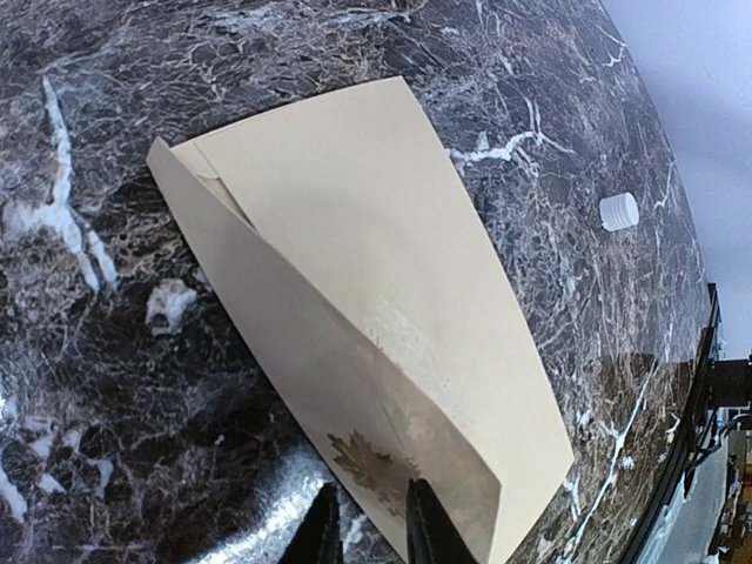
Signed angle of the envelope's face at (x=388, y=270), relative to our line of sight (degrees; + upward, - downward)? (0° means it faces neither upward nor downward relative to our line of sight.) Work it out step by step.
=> Normal (right, down, forward): (0.56, -0.14, -0.82)
Result: 11
